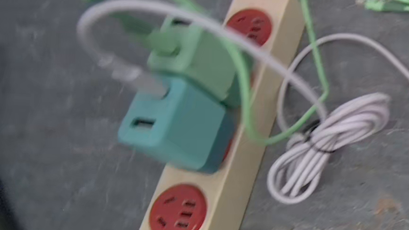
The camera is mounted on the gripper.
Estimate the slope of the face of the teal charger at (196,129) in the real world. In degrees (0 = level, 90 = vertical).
90°

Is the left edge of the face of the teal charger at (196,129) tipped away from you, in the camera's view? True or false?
false

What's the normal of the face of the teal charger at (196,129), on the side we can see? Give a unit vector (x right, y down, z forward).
x=0.71, y=0.08, z=-0.70

